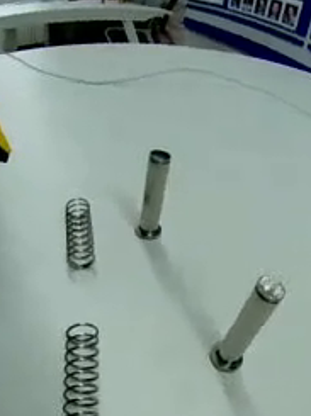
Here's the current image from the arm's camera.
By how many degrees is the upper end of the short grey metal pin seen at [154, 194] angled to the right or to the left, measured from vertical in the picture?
10° right.
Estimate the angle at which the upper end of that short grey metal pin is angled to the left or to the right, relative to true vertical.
0°.
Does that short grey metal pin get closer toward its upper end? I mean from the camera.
Yep.
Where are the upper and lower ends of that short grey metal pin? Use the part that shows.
[161, 150] and [146, 239]
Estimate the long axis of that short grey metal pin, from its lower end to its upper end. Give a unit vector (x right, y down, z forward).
(0.14, -0.78, -0.61)
